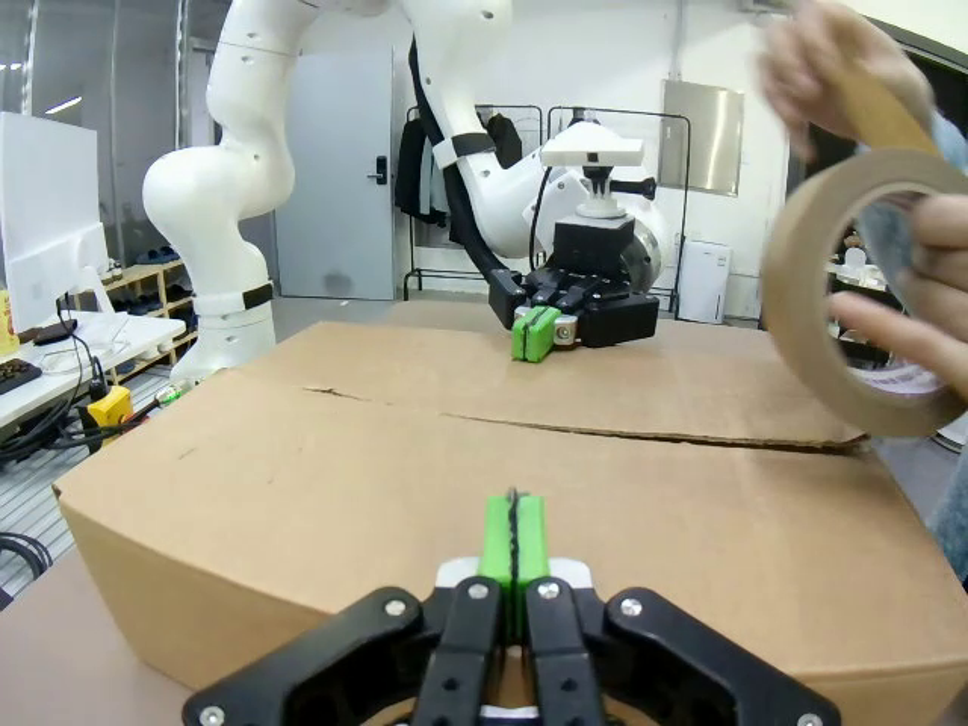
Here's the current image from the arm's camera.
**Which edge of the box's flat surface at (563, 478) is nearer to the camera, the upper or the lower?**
lower

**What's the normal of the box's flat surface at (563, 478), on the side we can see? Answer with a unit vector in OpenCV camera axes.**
(0.02, -0.93, -0.37)

